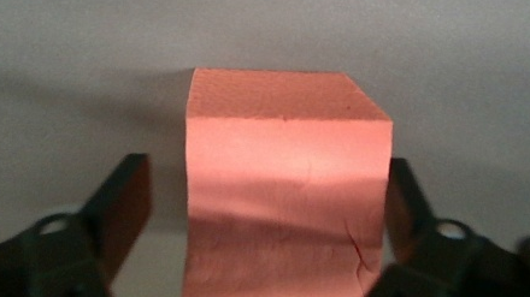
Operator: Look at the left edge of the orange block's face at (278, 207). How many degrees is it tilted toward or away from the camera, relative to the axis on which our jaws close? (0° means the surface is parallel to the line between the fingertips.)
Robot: 9° toward.
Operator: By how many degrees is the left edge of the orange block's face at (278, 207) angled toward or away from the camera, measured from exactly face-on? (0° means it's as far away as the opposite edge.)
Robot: 7° toward.
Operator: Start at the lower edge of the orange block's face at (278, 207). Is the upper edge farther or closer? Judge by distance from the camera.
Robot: Closer.
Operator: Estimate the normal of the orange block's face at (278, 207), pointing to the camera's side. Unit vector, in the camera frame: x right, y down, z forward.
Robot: [0.08, 0.34, -0.94]
